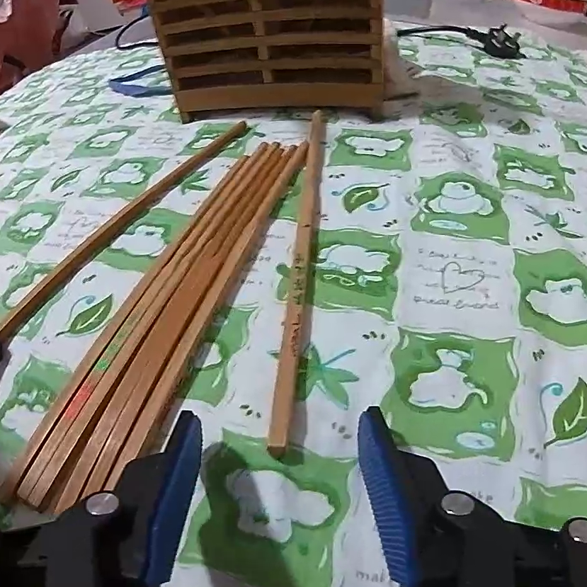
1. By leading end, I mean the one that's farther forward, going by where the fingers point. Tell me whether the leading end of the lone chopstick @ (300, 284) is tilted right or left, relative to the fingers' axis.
Right
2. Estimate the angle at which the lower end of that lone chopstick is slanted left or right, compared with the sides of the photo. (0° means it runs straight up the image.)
7° left
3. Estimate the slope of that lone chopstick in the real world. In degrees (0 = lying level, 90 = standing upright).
0°
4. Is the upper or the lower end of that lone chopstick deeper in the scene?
The upper end
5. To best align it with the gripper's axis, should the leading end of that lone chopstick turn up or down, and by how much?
Turn it 37° down
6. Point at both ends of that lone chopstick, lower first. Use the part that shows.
(277, 457) and (320, 111)
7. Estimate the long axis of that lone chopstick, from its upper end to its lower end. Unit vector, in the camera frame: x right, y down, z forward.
[-0.10, 0.75, -0.65]
